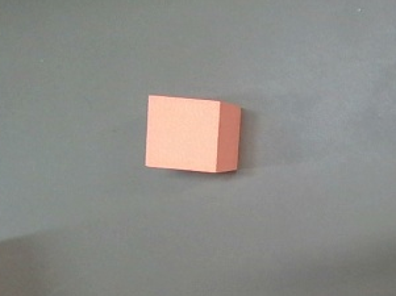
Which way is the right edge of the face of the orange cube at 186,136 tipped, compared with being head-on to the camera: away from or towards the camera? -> towards
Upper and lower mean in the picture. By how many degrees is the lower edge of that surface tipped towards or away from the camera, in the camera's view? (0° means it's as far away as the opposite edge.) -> towards by 2°
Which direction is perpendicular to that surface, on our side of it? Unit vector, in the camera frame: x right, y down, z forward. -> (-0.33, -0.01, -0.94)
